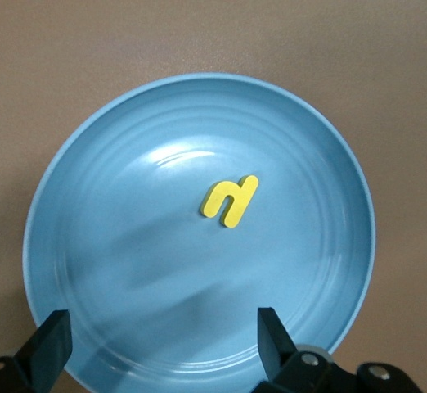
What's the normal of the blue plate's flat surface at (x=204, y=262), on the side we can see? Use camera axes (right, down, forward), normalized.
(0.25, 0.12, -0.96)
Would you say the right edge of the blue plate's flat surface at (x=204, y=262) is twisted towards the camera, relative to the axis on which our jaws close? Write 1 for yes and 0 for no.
0
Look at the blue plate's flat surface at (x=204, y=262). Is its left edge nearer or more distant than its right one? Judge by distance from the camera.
nearer
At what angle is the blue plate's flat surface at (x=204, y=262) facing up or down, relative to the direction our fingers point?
1° down
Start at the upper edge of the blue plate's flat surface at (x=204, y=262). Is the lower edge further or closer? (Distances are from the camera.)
further
